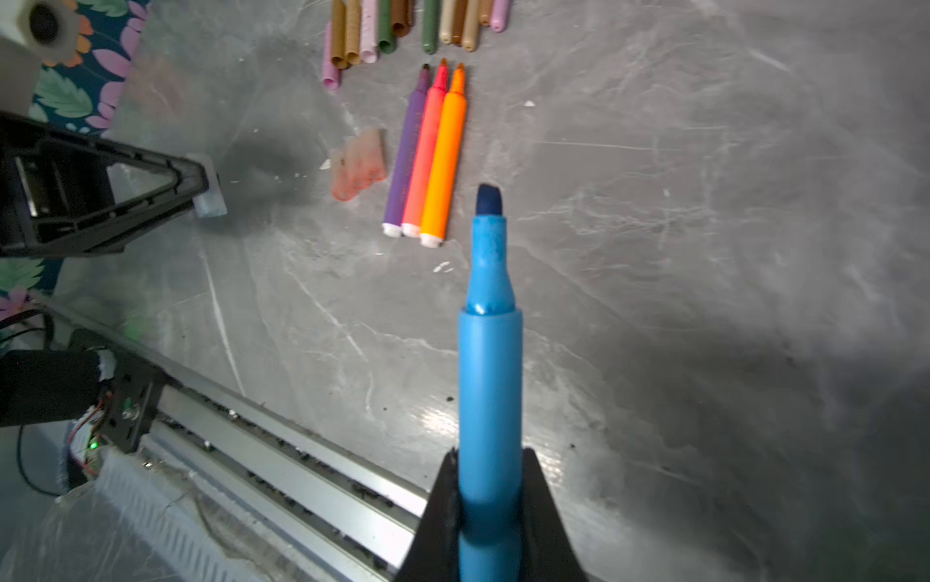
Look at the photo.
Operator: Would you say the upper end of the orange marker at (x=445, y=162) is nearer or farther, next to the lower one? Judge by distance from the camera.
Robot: farther
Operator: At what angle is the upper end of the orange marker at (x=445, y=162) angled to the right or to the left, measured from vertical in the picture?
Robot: right by 10 degrees
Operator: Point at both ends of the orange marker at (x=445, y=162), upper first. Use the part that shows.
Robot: (x=462, y=64) and (x=430, y=247)
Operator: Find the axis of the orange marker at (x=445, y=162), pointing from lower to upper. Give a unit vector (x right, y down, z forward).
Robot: (0.17, -0.98, 0.09)
